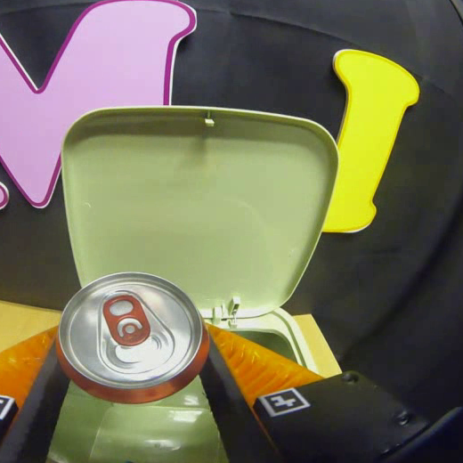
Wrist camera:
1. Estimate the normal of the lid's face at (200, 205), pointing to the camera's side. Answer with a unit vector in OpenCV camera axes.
x=0.17, y=0.51, z=-0.84
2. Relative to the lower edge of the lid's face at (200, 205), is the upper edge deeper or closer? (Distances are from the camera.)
closer
